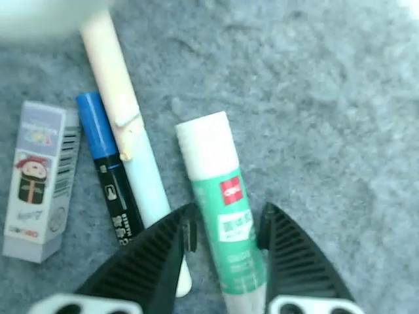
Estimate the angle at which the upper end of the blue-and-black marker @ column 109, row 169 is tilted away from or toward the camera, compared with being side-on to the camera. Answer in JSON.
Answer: {"direction": "toward", "degrees": 2}
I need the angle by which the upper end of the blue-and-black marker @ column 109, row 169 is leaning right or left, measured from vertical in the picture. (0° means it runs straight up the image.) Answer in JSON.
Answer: {"direction": "left", "degrees": 17}
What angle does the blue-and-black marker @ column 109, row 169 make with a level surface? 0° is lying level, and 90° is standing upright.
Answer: 3°.
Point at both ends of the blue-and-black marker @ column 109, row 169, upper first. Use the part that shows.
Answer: column 86, row 93 and column 131, row 242
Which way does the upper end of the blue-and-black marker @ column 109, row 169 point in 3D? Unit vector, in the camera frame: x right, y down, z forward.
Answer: (-0.26, -0.96, -0.09)
